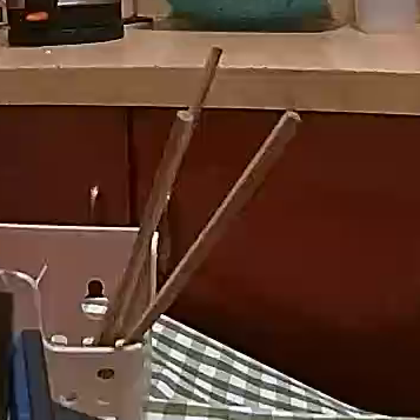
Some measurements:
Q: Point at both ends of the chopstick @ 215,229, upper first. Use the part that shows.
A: 294,112 and 130,342
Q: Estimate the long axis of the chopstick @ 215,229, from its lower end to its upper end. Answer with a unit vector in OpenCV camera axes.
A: [0.52, -0.74, -0.43]
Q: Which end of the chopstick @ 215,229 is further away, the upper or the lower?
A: lower
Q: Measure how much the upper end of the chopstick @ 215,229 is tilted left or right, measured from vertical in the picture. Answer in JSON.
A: {"direction": "right", "degrees": 36}
